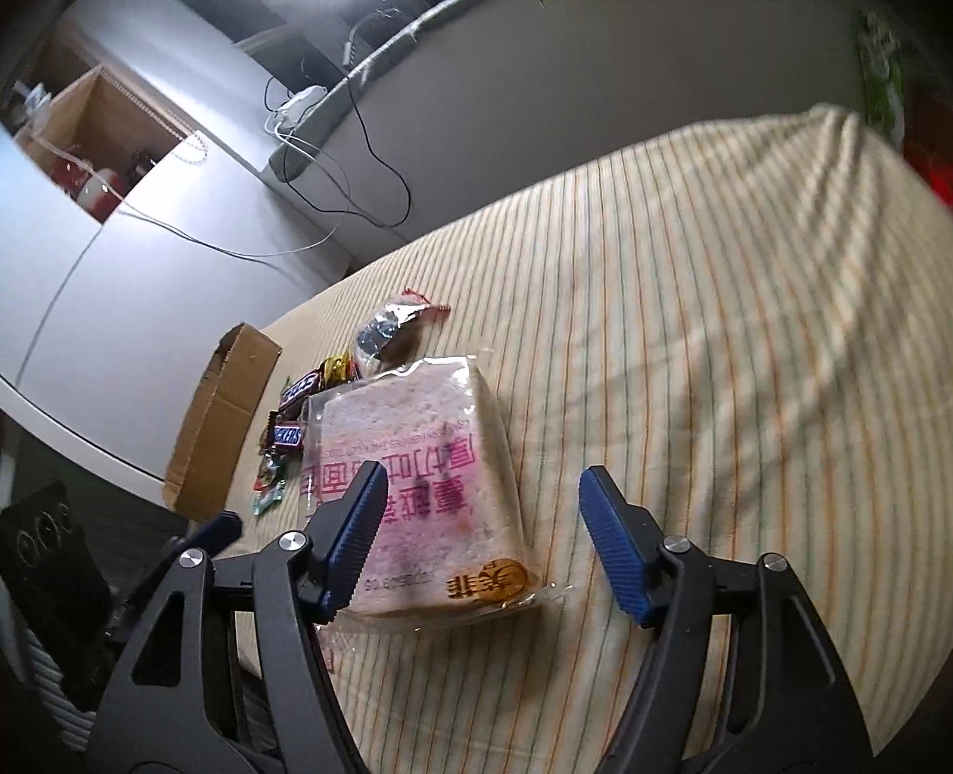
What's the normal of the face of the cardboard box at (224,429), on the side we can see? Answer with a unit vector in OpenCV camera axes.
(0.85, -0.05, -0.53)
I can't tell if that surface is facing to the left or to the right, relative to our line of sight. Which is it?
To the right.
